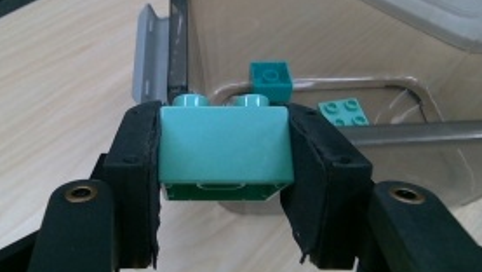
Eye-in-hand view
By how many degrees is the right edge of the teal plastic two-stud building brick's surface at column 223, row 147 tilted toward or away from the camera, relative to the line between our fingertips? toward by 1°
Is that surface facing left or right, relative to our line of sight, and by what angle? right by 4°
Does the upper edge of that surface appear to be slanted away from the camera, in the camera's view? yes
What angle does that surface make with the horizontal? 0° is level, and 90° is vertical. 18°
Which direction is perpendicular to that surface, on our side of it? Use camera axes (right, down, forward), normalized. x=0.12, y=-0.26, z=-0.96
